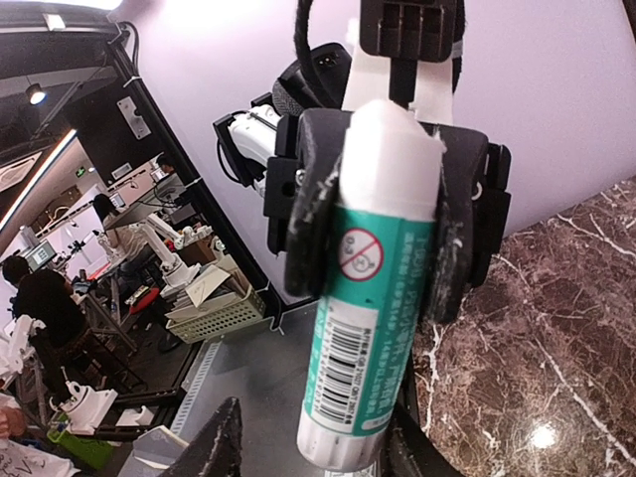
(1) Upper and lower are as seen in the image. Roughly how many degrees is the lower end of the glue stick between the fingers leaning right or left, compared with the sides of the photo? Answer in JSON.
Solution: {"direction": "left", "degrees": 9}
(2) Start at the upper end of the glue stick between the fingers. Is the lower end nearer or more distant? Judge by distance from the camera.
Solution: more distant
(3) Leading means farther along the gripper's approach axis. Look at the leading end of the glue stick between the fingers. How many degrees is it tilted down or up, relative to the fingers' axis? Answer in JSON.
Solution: {"direction": "up", "degrees": 74}
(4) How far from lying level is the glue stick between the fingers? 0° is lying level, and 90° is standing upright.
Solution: 53°
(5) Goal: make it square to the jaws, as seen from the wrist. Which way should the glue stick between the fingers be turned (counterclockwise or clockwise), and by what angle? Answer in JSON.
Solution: {"turn": "counterclockwise", "degrees": 7}
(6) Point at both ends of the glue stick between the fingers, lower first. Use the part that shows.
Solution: (336, 470) and (394, 101)
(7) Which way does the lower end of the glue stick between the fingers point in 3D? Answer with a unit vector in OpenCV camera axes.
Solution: [-0.11, 0.98, 0.16]
